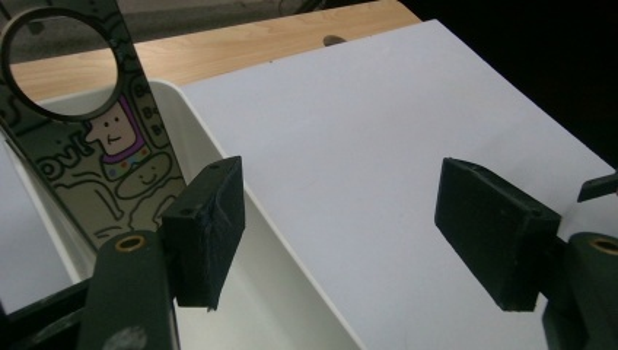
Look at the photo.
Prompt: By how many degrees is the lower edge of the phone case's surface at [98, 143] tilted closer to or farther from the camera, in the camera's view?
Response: farther from the camera by 14 degrees

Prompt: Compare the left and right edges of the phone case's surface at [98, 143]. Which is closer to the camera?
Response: the left edge

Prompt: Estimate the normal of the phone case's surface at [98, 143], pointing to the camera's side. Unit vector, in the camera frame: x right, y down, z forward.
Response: x=0.87, y=0.27, z=-0.42

